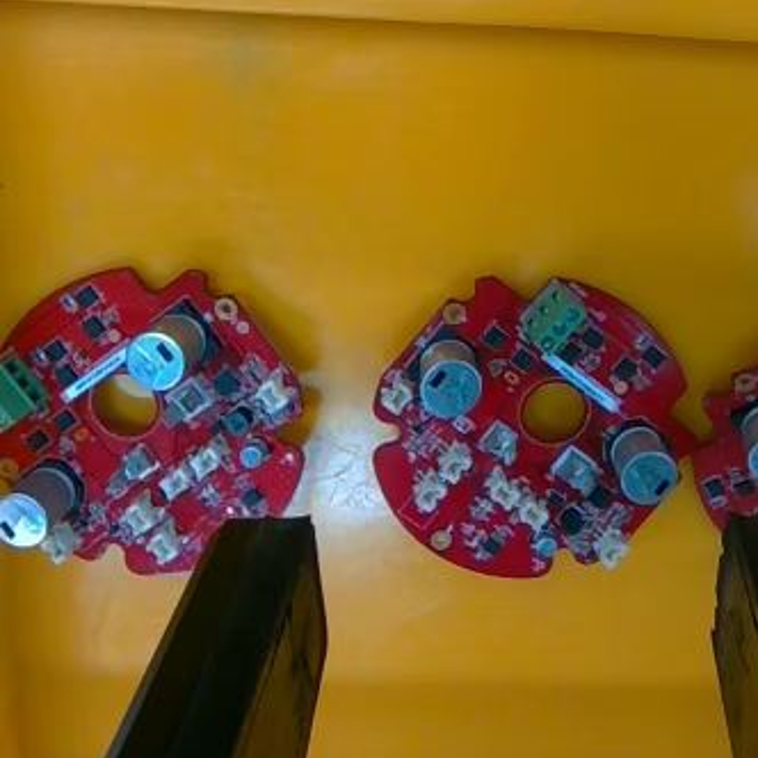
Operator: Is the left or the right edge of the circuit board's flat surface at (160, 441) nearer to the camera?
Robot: the right edge
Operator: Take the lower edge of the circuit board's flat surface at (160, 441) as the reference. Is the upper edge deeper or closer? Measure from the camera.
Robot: closer
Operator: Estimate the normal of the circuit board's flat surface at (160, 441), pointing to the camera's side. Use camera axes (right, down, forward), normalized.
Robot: (-0.23, 0.41, -0.88)
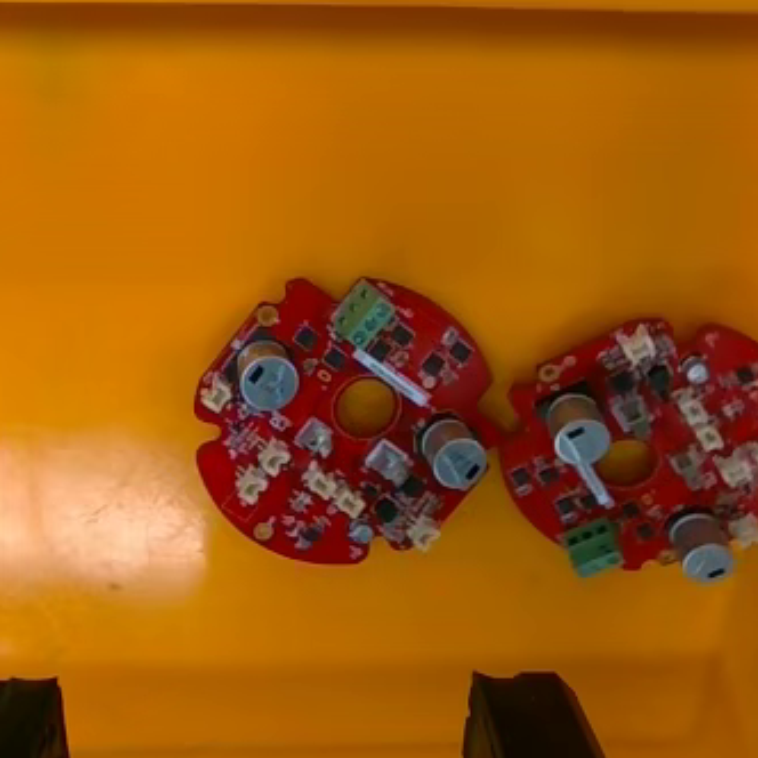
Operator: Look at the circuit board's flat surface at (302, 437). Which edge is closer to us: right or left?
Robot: the left edge
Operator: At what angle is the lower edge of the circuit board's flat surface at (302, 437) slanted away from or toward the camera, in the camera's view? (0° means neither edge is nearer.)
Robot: away from the camera by 24 degrees
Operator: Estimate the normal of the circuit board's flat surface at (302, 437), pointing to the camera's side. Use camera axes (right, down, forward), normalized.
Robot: (0.23, 0.34, -0.91)
